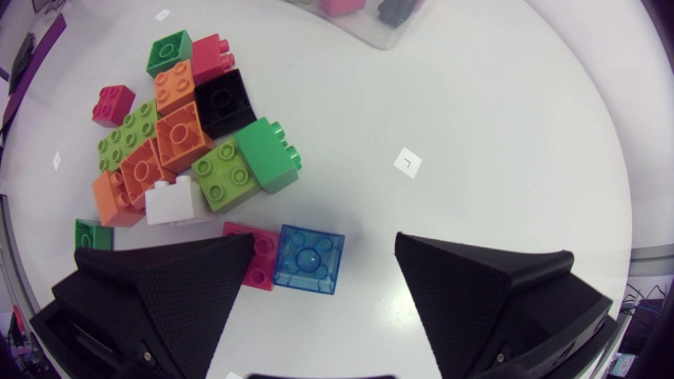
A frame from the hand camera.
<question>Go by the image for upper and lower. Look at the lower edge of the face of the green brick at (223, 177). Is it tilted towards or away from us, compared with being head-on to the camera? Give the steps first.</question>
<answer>Normal (right, down, forward): [0.10, -0.15, -0.98]
Result: Towards.</answer>
